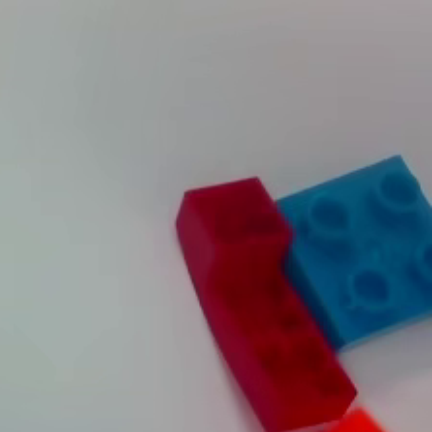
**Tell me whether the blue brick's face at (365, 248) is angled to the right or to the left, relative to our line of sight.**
to the right

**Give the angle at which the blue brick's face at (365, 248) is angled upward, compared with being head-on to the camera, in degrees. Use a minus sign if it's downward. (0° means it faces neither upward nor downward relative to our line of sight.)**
24

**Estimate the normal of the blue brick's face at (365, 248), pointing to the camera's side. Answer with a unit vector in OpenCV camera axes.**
x=0.38, y=-0.39, z=-0.84

